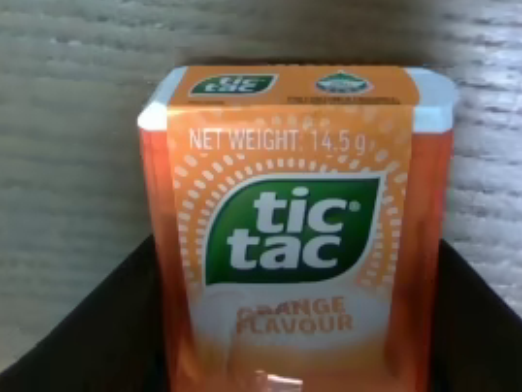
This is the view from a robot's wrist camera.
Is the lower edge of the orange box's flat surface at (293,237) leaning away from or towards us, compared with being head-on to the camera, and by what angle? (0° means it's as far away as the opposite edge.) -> away by 26 degrees
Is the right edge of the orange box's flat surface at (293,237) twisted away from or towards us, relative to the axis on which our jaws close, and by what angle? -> away by 5 degrees
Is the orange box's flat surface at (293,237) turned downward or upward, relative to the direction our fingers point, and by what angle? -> up by 18 degrees
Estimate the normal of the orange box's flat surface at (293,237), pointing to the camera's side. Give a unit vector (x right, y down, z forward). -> x=-0.01, y=0.38, z=-0.92
